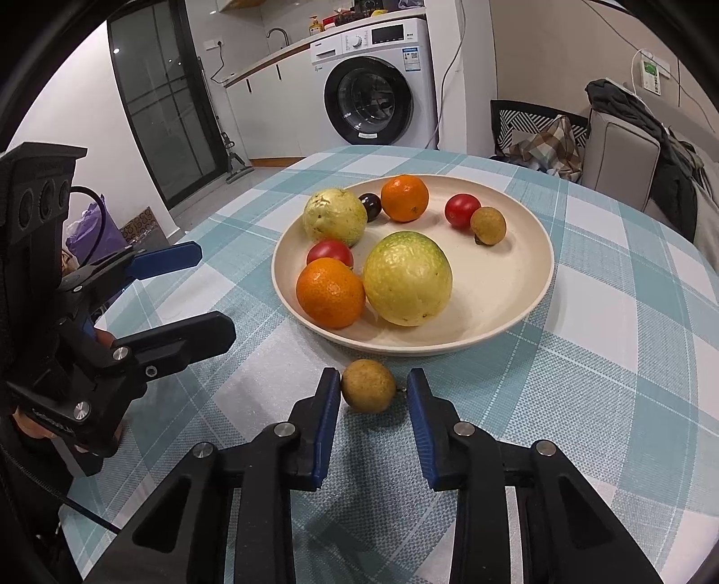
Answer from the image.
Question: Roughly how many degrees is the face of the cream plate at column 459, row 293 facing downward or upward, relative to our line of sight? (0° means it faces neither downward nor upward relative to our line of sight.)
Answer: Upward by 44°.

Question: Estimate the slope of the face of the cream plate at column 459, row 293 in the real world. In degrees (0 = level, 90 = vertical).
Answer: 1°.

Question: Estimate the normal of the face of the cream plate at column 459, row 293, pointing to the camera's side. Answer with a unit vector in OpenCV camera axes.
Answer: (-0.19, -0.70, -0.69)

